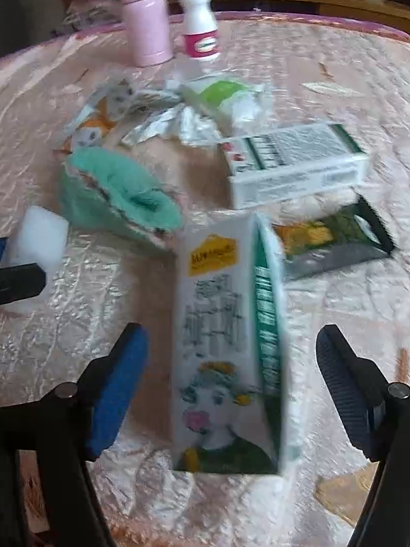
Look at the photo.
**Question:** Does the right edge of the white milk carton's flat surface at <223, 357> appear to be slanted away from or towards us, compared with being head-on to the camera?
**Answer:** towards us

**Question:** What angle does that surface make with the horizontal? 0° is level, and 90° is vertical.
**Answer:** 18 degrees

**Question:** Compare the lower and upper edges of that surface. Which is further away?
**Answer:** the upper edge

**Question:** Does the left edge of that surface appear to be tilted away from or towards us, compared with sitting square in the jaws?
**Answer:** away from us

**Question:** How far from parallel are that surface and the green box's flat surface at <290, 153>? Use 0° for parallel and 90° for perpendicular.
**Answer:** 17 degrees

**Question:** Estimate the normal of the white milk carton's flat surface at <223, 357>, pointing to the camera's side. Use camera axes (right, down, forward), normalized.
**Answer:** x=-0.44, y=-0.45, z=-0.78

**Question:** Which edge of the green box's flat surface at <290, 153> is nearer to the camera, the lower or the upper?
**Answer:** the lower edge

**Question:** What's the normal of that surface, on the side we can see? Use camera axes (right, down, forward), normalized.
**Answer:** x=-0.15, y=-0.51, z=-0.85

